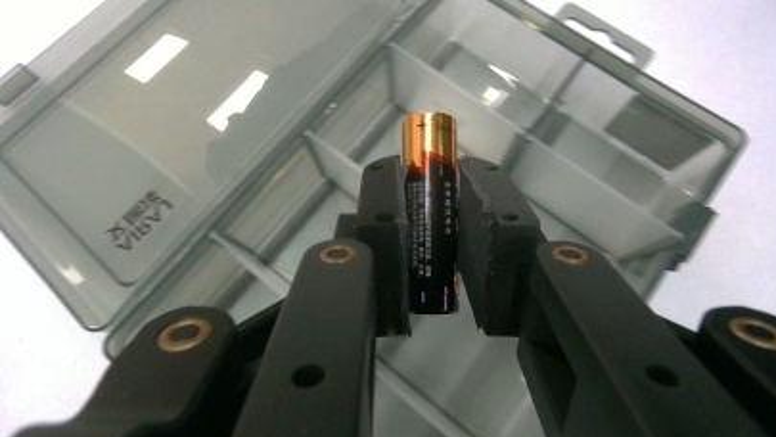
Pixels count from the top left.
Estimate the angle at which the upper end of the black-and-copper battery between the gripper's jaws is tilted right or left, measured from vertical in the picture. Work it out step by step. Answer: Ends: upper (429, 113); lower (435, 313)
Result: 2 degrees left.
